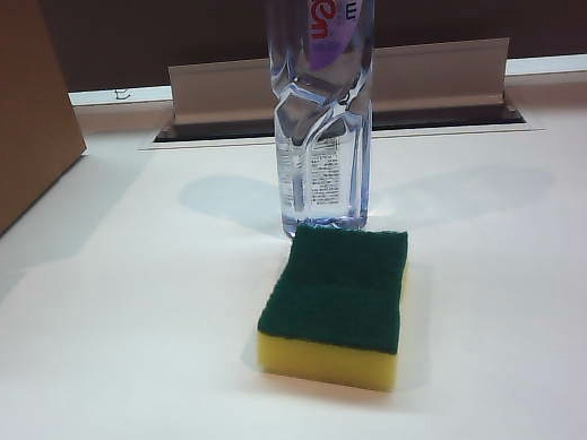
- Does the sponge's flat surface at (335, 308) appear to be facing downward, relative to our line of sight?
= No.
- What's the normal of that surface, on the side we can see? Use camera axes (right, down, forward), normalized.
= (-0.04, -0.85, -0.52)
